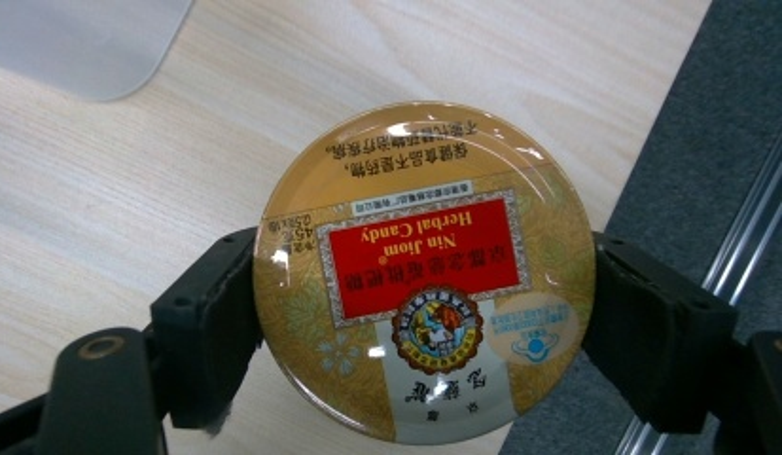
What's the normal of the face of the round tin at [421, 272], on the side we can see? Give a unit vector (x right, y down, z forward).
[0.06, 0.02, -1.00]

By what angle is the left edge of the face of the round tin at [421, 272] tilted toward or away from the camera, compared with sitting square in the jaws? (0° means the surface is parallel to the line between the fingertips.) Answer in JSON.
{"direction": "toward", "degrees": 2}

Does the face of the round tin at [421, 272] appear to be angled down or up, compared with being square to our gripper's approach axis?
Up.

